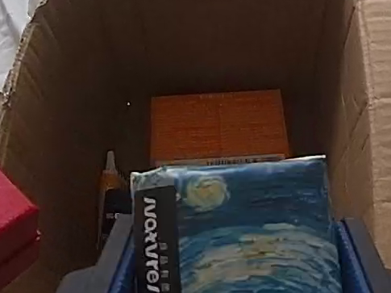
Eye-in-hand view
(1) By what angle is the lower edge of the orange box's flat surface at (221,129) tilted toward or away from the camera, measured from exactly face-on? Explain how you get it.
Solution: Normal (right, down, forward): [-0.08, -0.47, -0.88]
Result: 30 deg toward
